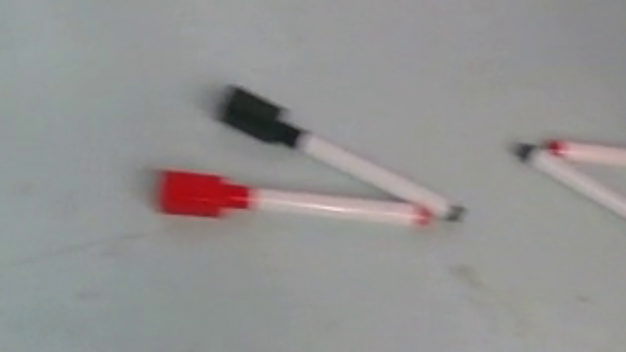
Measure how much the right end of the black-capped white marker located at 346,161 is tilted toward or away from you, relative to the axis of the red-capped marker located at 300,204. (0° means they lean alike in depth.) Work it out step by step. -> Ends: right 462,215; left 222,103
Axis, left to right (right, down, forward): (0.92, 0.40, 0.02)
Other ends: right 432,215; left 158,191
Other axis, left to right: (0.97, 0.08, 0.22)
Result: 12° toward
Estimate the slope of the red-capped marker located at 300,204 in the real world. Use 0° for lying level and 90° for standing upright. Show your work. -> Ends: left 158,191; right 432,215
Axis, right to left (right, down, forward): (-0.97, -0.08, -0.22)
Up: (0.19, -0.50, -0.84)
Result: 2°
